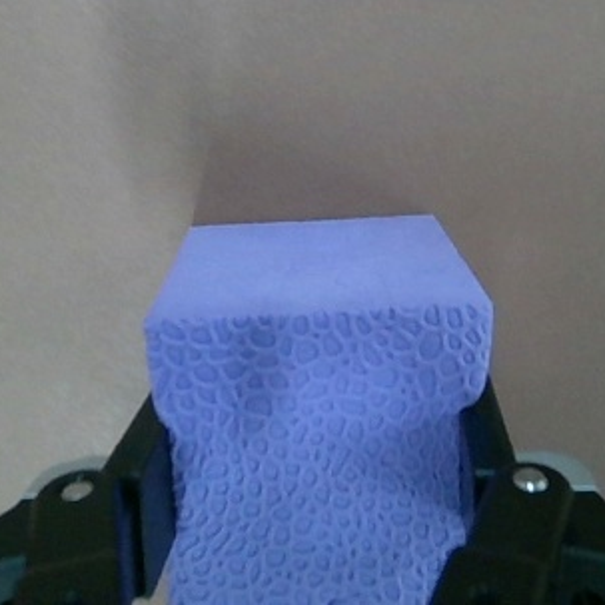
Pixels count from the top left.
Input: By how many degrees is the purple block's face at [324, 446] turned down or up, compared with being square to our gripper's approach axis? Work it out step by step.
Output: Normal (right, down, forward): x=-0.01, y=0.31, z=-0.95
Fingers: x=0.08, y=-0.33, z=0.94
Result: 1 degree up.
